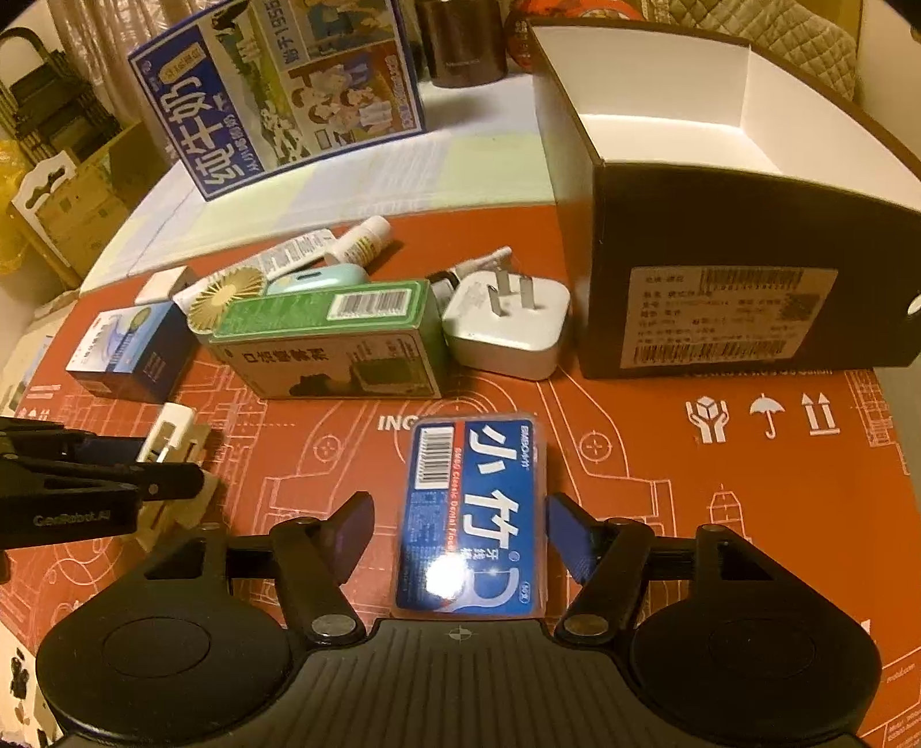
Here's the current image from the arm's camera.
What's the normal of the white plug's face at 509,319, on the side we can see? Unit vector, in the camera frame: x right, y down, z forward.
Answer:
x=-0.16, y=-0.54, z=-0.83
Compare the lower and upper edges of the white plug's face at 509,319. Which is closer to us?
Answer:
lower
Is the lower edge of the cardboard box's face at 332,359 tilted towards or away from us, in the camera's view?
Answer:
away
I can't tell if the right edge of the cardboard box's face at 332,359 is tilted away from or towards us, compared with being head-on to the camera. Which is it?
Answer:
towards
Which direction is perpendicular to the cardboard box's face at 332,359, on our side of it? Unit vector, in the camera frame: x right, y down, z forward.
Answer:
x=-0.10, y=0.80, z=-0.59
